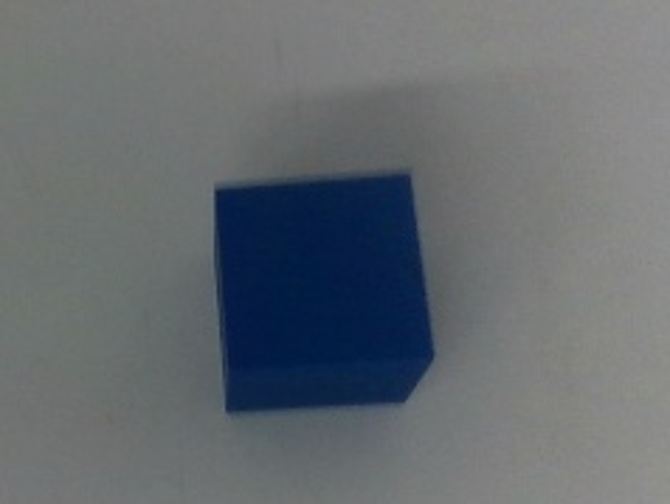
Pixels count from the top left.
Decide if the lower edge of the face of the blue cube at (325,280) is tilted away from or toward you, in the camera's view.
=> toward
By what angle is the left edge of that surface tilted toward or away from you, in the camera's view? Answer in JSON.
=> {"direction": "toward", "degrees": 4}
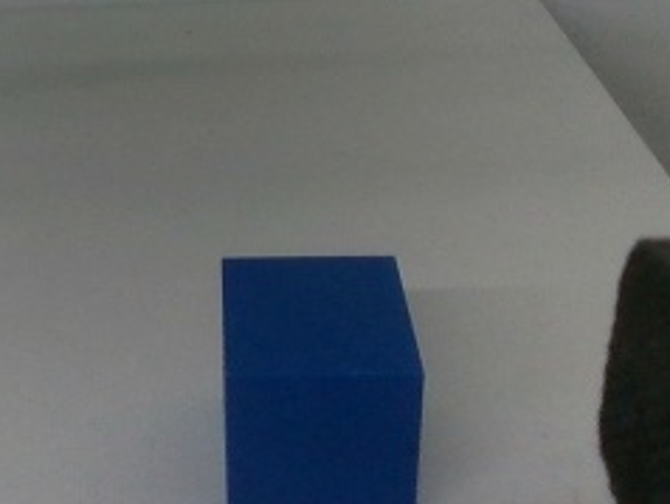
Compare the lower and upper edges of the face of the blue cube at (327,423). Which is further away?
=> lower
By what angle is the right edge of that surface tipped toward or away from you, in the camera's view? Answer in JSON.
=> {"direction": "away", "degrees": 9}
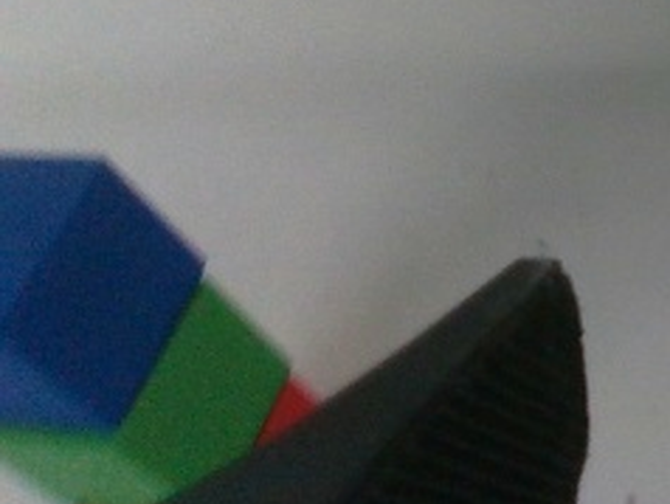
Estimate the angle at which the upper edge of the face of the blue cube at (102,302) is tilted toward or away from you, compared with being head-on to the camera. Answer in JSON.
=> {"direction": "none", "degrees": 0}
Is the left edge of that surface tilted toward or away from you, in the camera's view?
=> toward
